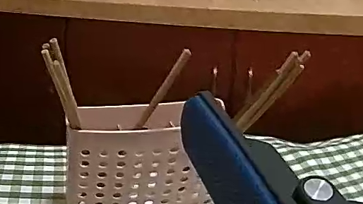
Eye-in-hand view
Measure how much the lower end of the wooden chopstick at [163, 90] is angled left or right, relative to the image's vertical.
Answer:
Left by 34°.
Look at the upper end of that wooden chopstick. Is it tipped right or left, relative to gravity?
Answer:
Right.
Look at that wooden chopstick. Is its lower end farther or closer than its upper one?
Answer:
Farther.
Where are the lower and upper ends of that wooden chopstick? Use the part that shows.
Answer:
[135, 129] and [189, 50]
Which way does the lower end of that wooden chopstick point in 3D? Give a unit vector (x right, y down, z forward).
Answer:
(-0.53, 0.76, 0.39)
